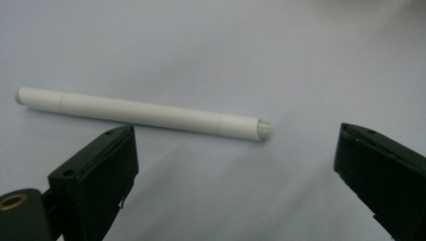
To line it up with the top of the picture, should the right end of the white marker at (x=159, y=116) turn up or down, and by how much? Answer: Turn it 8° up.
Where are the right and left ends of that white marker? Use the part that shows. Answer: (x=270, y=132) and (x=15, y=95)
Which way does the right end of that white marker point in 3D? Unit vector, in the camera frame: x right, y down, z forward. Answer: (0.99, 0.14, -0.05)
